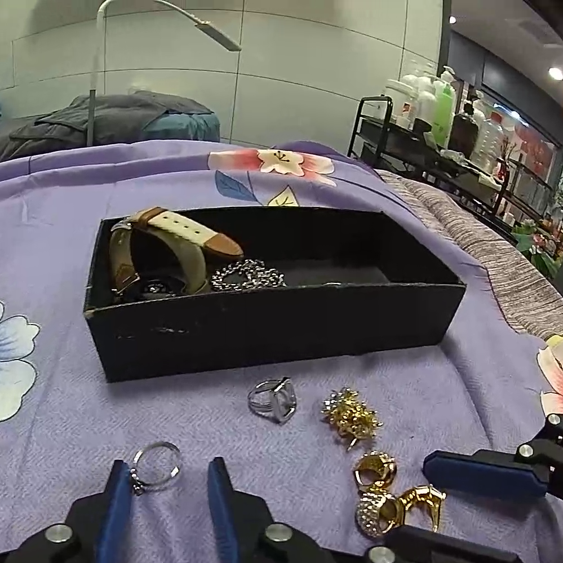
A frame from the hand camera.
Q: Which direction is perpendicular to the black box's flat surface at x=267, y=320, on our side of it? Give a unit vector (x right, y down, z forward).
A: x=0.33, y=0.52, z=-0.79
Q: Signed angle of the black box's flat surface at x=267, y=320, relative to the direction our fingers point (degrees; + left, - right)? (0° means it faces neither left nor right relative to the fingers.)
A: -6
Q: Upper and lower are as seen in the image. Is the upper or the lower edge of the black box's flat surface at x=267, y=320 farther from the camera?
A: Lower.
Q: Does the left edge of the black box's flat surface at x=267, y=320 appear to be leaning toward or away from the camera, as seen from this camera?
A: Toward.
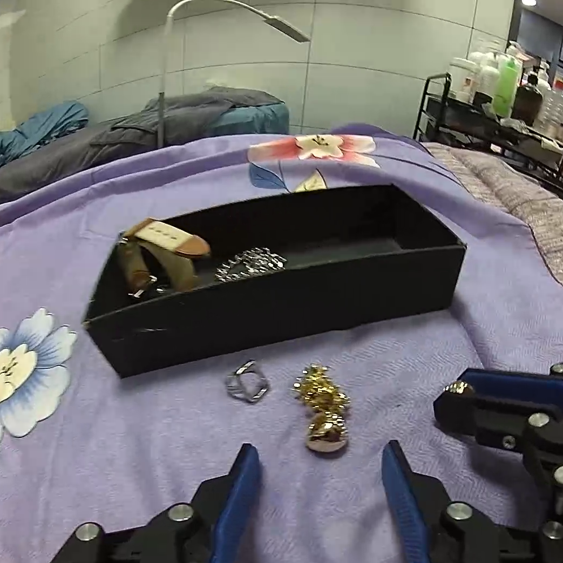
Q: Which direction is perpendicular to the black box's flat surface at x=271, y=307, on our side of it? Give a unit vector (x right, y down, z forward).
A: x=0.17, y=0.55, z=-0.82
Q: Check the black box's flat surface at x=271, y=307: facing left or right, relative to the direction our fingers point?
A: Right.
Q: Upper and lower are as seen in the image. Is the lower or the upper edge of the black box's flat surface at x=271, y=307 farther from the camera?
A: Lower.
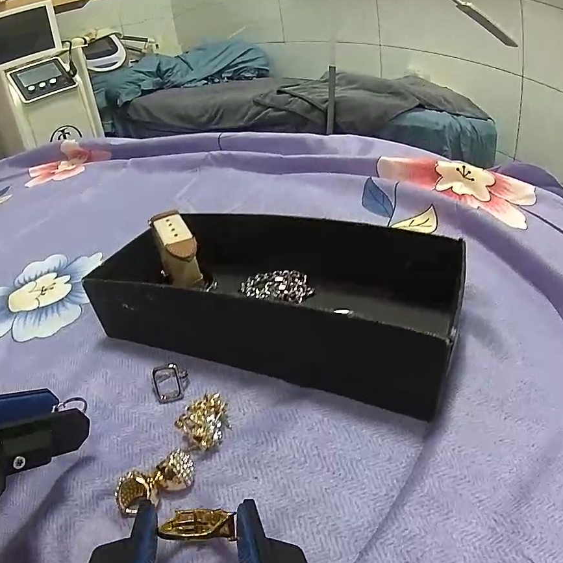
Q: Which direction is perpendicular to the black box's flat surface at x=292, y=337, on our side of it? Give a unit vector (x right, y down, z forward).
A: x=-0.41, y=0.48, z=-0.78
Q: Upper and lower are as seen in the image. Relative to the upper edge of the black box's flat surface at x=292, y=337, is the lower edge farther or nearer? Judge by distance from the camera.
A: Farther.
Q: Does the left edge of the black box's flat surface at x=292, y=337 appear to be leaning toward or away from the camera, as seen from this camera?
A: Away.
